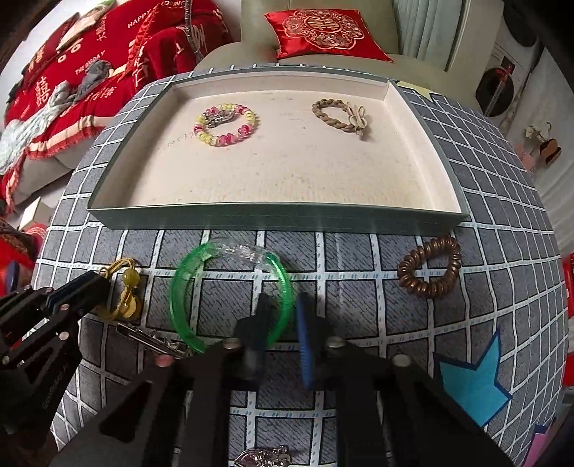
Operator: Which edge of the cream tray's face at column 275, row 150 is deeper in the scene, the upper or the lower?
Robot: upper
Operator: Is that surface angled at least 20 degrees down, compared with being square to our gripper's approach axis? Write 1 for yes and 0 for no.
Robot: 0
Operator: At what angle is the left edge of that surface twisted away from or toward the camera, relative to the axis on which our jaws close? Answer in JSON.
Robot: {"direction": "away", "degrees": 1}
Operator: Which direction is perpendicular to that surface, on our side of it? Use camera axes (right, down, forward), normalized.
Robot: x=0.01, y=-0.45, z=-0.89
